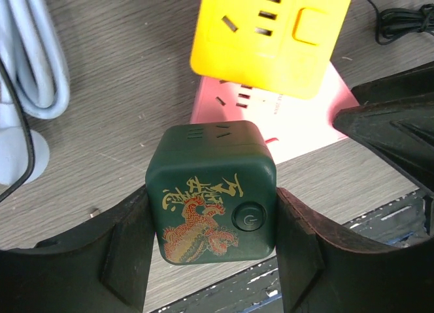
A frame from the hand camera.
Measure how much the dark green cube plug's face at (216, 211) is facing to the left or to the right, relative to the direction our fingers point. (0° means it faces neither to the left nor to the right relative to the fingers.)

Right by 1°.

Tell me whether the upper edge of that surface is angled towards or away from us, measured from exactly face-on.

Towards.

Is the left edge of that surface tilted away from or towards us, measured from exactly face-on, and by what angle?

0°.

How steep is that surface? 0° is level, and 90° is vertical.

14°.

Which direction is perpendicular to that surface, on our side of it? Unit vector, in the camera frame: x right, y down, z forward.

x=0.01, y=0.38, z=-0.92

